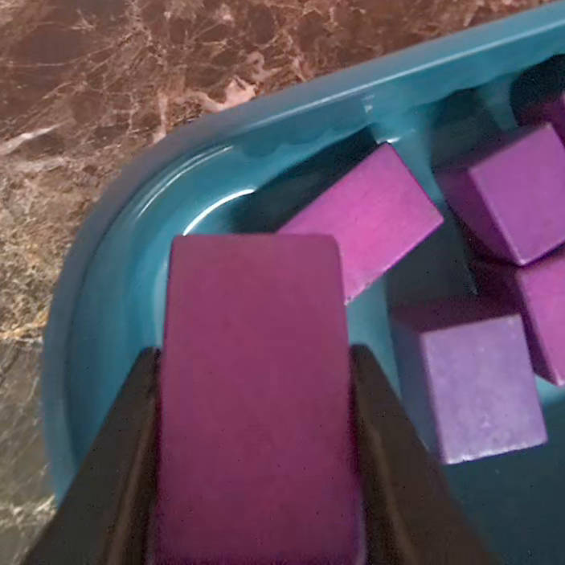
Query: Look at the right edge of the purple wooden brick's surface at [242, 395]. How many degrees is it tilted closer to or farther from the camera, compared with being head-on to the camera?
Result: Farther by 1°
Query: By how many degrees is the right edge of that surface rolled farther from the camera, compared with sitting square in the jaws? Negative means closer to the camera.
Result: 2
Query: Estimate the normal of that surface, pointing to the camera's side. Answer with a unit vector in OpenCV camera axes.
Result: x=0.08, y=-0.02, z=-1.00
